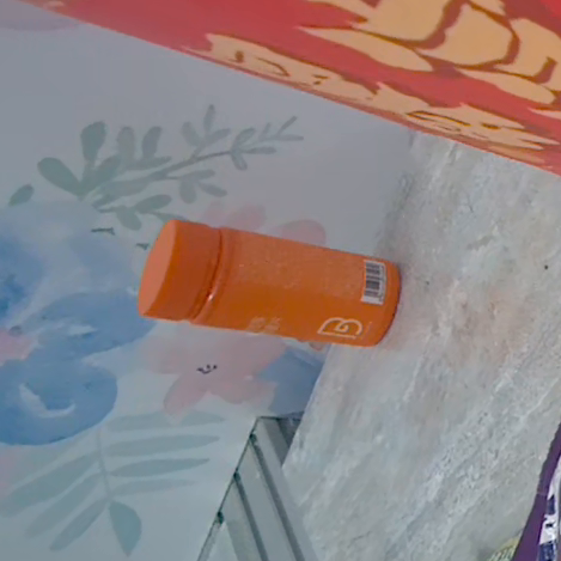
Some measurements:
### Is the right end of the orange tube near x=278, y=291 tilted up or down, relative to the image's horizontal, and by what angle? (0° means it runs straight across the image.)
down by 13°

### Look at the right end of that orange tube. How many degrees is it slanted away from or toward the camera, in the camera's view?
away from the camera by 14°

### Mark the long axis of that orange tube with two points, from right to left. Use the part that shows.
x=393, y=316 and x=146, y=261

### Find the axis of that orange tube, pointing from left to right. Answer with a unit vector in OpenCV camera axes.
[0.93, 0.28, 0.24]

